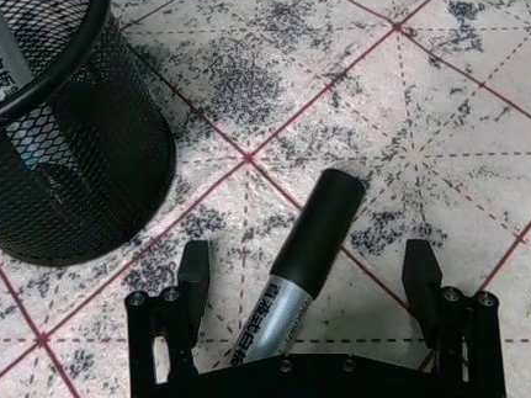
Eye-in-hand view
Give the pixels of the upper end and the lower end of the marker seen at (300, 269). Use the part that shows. (348, 175) and (247, 374)
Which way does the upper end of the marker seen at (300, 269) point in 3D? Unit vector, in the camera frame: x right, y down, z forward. [0.49, -0.83, 0.27]
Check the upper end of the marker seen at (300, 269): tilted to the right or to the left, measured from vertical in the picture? right
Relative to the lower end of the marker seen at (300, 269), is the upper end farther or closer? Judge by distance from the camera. farther
